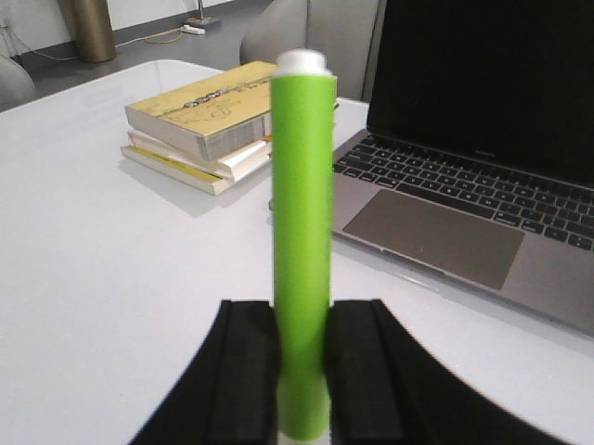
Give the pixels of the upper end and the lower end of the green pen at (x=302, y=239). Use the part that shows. (x=300, y=49) and (x=303, y=439)
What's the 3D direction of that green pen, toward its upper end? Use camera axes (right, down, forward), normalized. (-0.01, -0.96, -0.29)
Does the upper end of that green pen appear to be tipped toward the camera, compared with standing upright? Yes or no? no
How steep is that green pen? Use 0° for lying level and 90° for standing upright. 70°
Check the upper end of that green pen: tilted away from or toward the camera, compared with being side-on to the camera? toward
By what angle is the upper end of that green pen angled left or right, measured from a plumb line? 2° right
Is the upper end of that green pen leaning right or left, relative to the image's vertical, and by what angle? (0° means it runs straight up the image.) 0°
